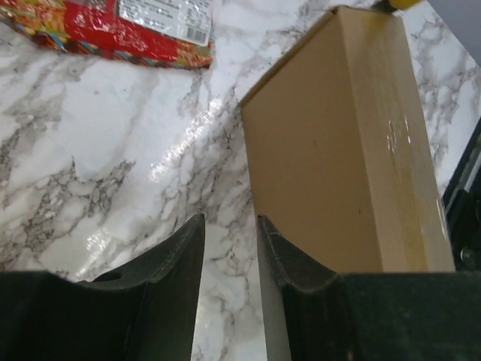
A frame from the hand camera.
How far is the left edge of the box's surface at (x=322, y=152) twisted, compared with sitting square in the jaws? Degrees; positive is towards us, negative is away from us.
-67
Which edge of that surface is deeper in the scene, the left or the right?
the left edge
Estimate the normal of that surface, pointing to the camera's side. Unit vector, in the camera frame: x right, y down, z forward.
x=-0.93, y=0.09, z=-0.36
